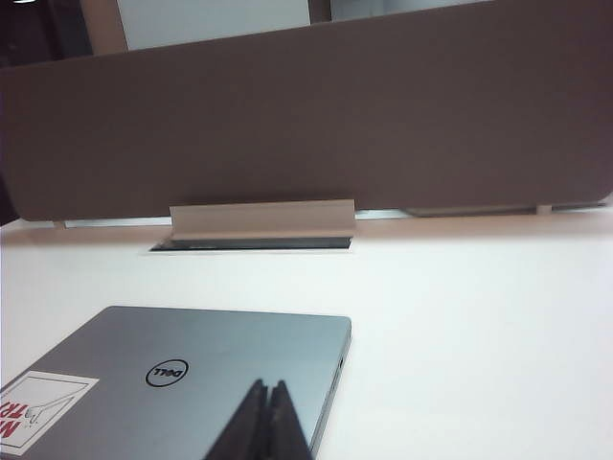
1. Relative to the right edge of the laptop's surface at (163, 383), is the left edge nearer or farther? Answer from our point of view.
farther
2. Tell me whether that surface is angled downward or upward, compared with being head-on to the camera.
upward
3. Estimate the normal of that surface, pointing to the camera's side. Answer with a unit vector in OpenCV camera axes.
(-0.11, -0.93, -0.35)
